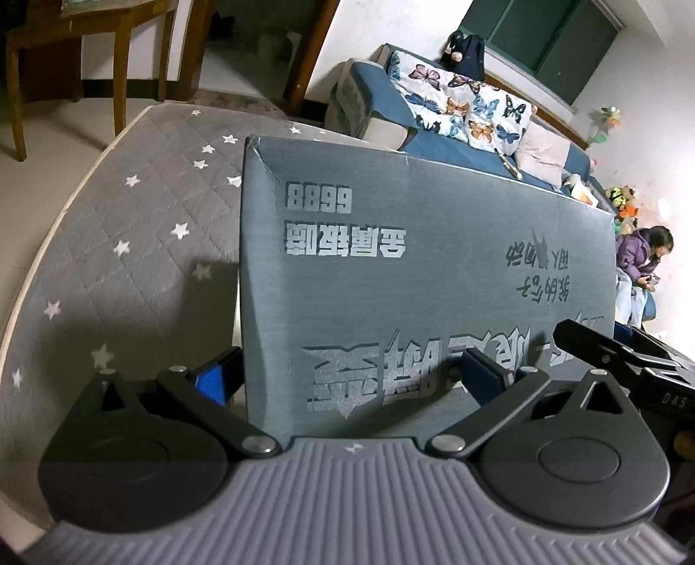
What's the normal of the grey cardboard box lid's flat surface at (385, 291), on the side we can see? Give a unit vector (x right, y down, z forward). [0.31, 0.00, -0.95]
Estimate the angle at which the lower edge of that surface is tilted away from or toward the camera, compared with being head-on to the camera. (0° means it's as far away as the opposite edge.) 2° away from the camera
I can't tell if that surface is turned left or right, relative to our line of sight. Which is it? right
